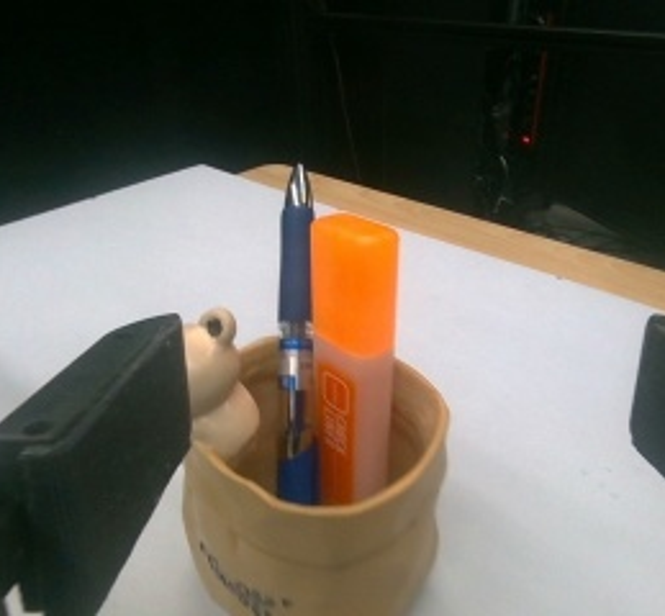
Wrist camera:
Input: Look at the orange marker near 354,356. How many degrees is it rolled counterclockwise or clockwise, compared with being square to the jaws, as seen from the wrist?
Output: 0 deg
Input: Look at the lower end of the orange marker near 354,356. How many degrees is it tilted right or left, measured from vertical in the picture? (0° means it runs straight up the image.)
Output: left by 1 deg
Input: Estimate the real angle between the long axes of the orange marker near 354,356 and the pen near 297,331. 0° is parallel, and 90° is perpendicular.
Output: 29 deg
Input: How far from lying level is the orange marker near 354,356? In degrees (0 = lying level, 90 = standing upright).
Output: 82 deg
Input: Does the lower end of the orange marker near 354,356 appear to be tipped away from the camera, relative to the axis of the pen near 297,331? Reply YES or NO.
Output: YES
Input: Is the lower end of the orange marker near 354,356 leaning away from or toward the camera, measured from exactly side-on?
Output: away
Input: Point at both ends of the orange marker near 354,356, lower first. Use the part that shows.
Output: 352,504 and 356,214
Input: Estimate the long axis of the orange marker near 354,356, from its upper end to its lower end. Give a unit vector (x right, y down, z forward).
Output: x=0.00, y=0.92, z=0.40
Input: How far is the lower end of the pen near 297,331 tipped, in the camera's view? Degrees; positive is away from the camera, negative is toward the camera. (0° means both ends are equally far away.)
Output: -4
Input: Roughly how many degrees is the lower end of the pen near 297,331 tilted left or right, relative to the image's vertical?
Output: right by 1 deg
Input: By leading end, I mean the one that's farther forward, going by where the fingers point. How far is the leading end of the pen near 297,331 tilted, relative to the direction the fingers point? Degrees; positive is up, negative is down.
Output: 66
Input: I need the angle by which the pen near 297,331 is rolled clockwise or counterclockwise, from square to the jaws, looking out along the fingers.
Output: counterclockwise by 1 deg
